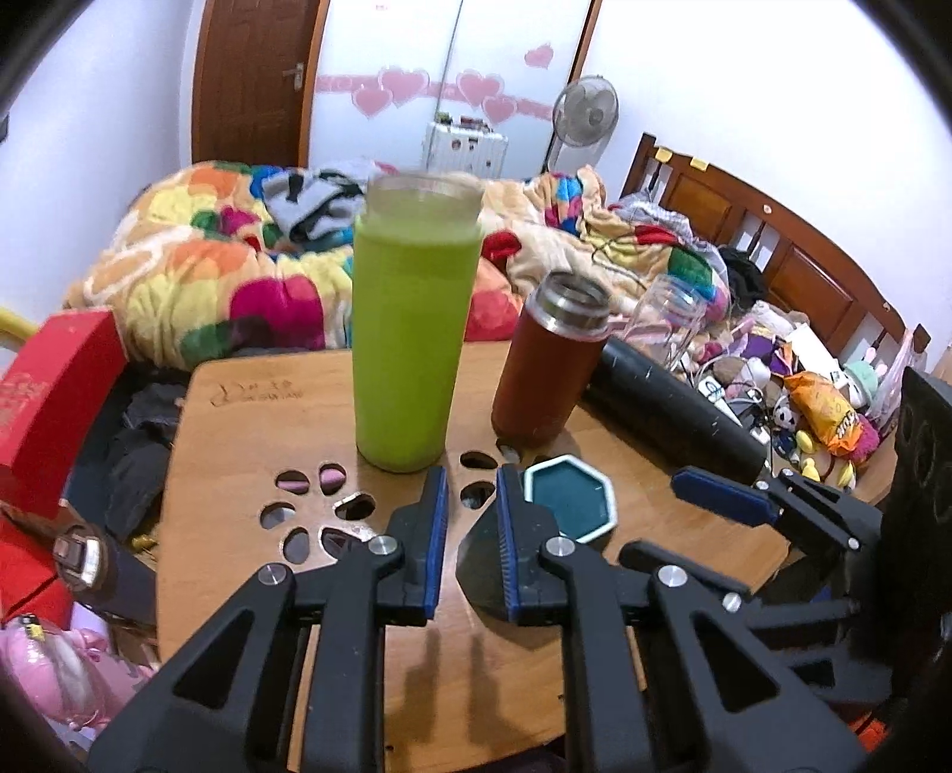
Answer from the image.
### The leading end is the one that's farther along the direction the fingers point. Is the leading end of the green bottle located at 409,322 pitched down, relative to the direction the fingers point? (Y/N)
Y

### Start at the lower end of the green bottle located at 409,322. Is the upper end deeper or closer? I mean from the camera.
Closer

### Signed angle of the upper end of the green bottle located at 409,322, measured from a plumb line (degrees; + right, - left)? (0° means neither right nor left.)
0

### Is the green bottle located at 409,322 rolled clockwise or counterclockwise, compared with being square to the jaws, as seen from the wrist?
Clockwise

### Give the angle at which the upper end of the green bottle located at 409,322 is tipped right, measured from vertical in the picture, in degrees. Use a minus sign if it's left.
6

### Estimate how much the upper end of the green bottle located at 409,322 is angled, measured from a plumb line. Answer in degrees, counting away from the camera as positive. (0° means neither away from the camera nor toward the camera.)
1

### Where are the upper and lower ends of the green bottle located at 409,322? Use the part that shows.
428,174 and 399,472

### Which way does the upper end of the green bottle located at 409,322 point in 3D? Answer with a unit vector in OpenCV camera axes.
(0.18, -0.74, -0.65)

